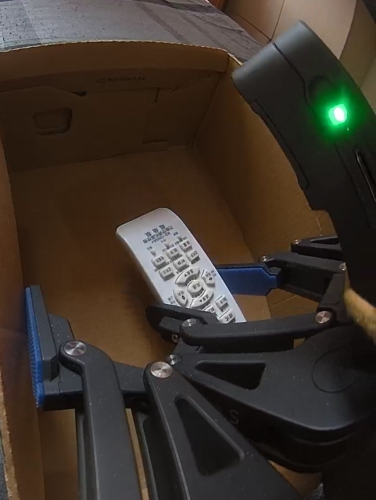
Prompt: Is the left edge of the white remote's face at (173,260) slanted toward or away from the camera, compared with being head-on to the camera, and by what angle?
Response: Toward by 22 deg

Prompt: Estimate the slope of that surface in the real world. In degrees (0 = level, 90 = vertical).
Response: 7 deg

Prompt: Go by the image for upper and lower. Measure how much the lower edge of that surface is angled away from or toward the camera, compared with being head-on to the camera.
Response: Toward by 27 deg

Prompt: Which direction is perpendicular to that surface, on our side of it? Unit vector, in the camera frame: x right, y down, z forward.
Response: x=0.37, y=-0.47, z=-0.80

